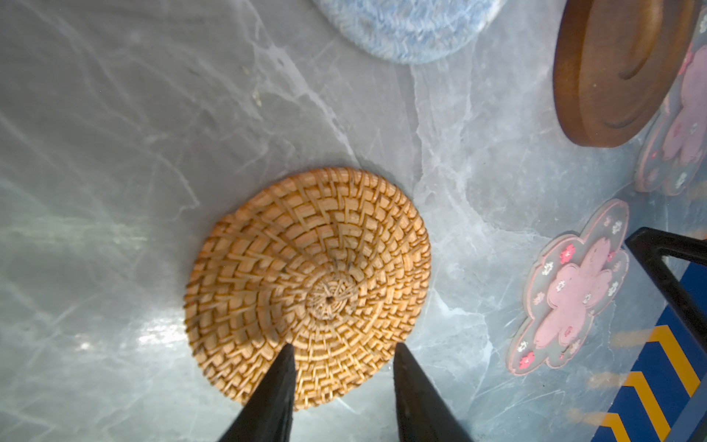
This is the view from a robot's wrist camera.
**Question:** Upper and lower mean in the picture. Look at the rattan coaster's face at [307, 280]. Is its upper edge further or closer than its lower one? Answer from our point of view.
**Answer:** Closer

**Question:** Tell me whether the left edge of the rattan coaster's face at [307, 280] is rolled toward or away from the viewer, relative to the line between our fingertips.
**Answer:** Toward the viewer

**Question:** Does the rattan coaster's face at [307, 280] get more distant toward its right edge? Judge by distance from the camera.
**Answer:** Yes

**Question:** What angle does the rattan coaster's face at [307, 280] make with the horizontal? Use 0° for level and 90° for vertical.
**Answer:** 3°

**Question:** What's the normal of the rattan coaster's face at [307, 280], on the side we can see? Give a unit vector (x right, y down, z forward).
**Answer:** x=0.39, y=0.27, z=-0.88

